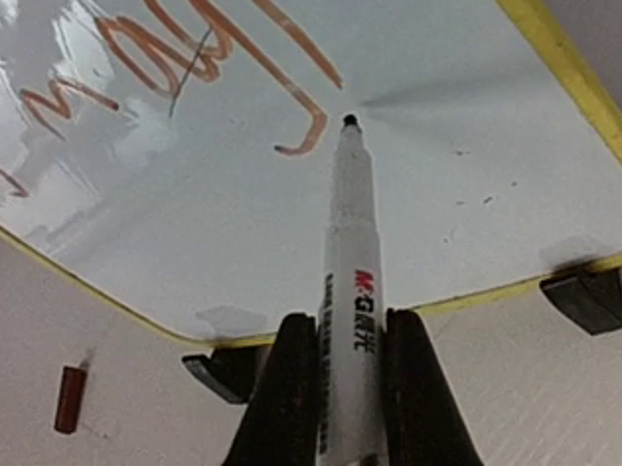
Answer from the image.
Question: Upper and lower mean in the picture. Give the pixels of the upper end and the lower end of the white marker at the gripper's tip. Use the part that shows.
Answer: <353, 115> and <349, 465>

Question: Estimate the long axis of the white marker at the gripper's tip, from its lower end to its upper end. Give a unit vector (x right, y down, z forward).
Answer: x=0.06, y=-0.66, z=0.75

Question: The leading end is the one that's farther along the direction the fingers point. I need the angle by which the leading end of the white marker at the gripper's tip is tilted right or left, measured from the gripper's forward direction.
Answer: 0 deg

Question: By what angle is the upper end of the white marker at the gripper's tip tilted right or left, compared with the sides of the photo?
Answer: right by 1 deg

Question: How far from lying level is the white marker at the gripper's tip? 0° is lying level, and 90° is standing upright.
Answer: 25 deg

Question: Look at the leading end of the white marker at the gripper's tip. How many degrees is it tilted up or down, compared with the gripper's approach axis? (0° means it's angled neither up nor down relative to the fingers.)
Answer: down by 5 deg

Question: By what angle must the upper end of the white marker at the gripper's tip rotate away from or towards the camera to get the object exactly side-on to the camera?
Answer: turn it towards the camera by 48 deg

